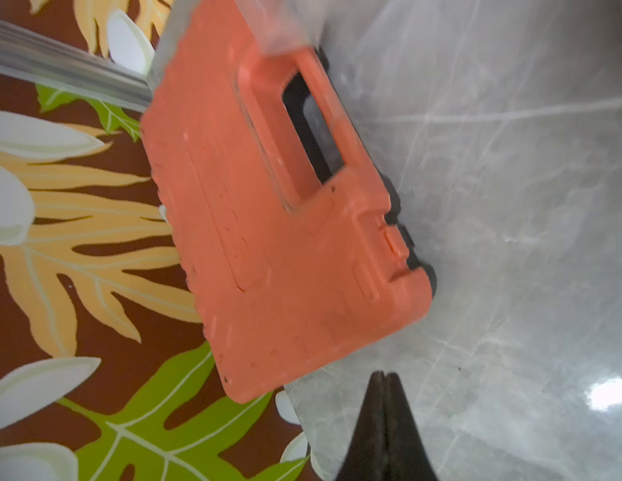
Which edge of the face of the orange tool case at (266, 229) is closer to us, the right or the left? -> Right
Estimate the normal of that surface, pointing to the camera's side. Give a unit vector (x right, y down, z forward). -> x=-0.70, y=0.08, z=-0.71
